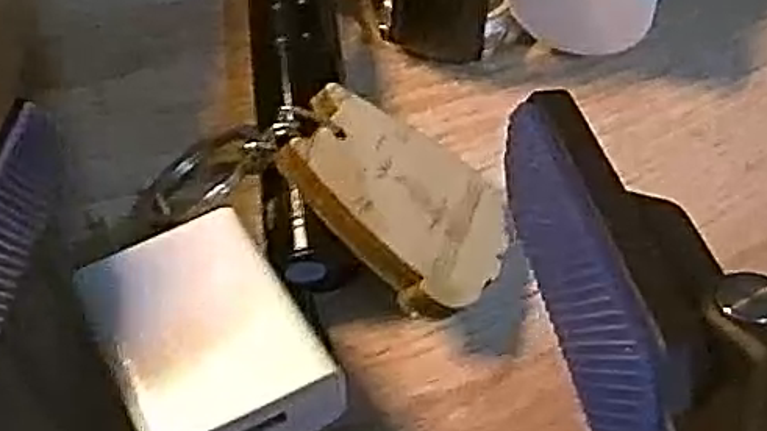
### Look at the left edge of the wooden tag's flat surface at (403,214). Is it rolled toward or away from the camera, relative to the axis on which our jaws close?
Toward the camera.

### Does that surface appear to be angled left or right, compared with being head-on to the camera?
Right.

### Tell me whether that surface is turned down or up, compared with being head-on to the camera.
Up.

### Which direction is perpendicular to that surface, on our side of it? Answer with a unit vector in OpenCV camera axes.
[0.57, -0.39, -0.73]

